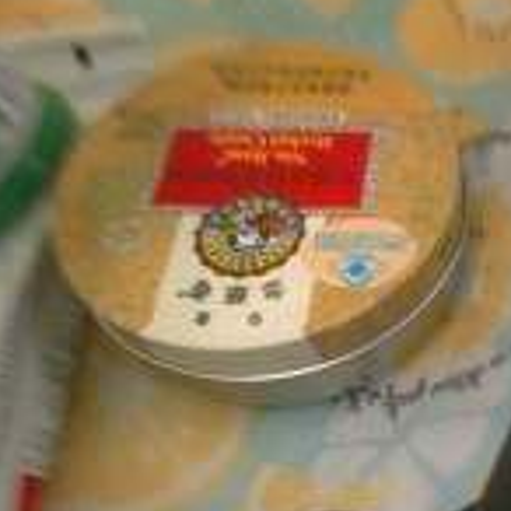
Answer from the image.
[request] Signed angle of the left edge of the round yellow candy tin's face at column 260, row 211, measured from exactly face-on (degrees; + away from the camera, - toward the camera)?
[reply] 13
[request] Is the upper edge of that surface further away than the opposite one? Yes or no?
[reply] yes
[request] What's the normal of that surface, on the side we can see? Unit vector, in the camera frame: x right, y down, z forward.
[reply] x=-0.20, y=-0.47, z=-0.86
